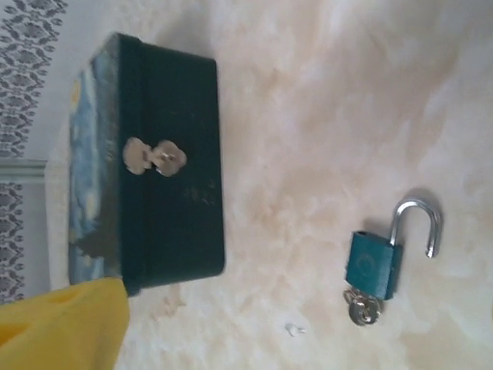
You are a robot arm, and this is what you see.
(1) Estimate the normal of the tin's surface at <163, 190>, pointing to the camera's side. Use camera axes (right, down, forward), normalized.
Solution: x=0.59, y=-0.11, z=-0.80
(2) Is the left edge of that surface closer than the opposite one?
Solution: yes
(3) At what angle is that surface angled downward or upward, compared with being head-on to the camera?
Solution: 6 degrees upward
